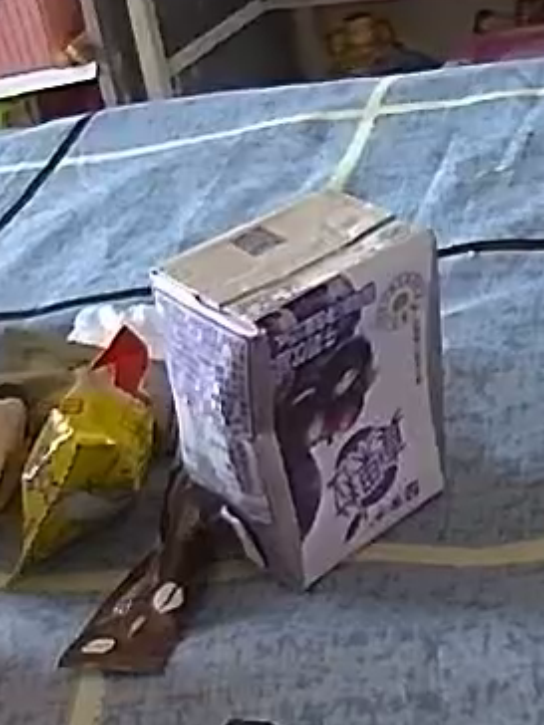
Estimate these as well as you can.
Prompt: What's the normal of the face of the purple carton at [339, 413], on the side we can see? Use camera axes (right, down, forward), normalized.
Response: (0.58, 0.36, -0.73)

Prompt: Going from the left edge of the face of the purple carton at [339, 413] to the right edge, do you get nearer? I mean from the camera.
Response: no

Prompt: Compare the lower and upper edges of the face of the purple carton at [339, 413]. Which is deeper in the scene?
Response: lower

